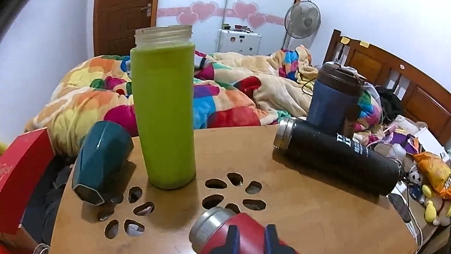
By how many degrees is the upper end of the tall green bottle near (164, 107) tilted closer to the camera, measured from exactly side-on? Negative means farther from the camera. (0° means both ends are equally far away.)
27
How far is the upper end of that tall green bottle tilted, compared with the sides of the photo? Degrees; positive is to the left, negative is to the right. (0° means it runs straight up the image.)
1
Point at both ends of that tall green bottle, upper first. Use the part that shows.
(167, 25) and (171, 189)
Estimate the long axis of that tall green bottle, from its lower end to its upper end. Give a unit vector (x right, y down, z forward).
(0.11, -0.87, -0.47)
